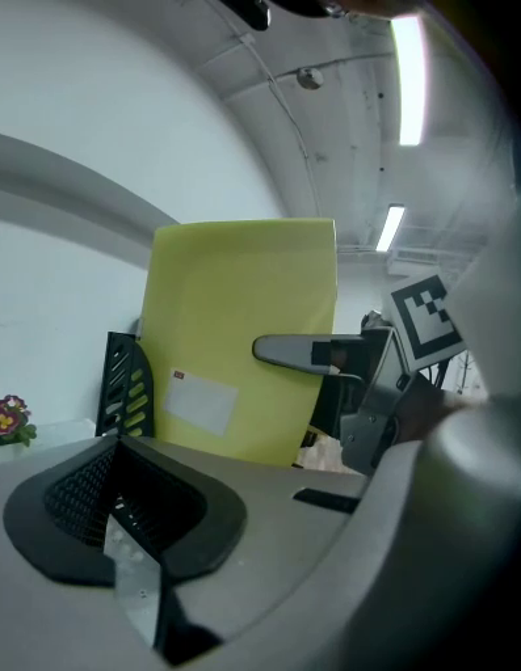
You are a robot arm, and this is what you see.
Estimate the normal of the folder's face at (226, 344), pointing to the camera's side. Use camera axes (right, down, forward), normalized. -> (-0.09, -0.12, -0.99)
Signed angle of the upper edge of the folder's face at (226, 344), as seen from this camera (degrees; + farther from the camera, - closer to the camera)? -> 5
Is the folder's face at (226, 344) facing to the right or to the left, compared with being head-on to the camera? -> Left.
